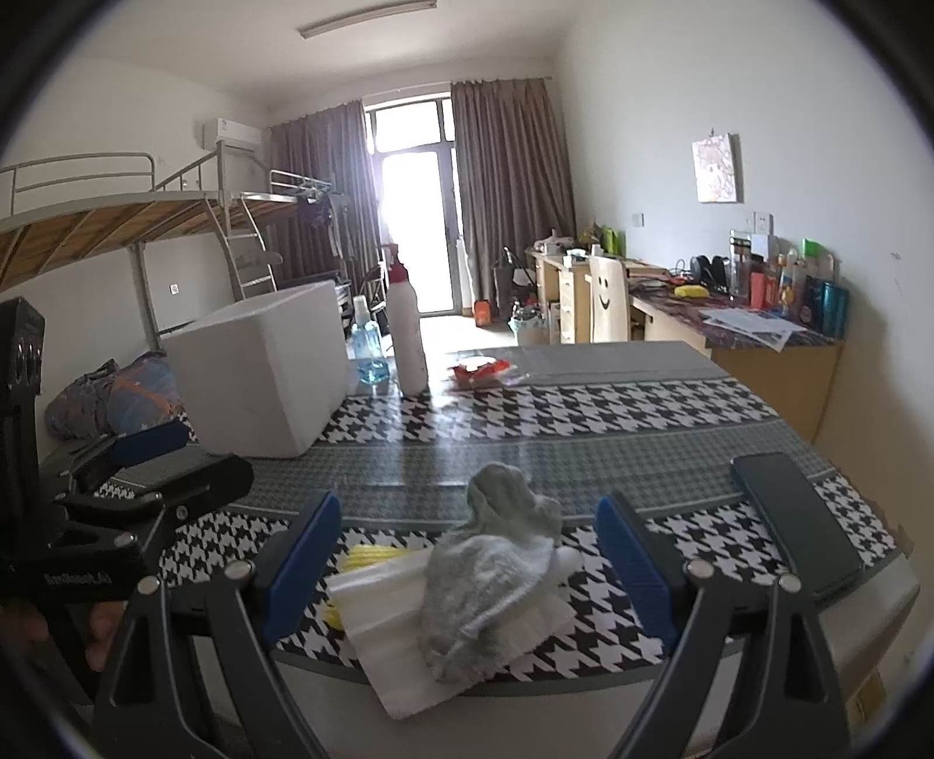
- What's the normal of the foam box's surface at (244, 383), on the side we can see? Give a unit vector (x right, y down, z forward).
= x=-0.06, y=0.41, z=-0.91
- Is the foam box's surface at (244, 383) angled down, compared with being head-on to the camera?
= Yes
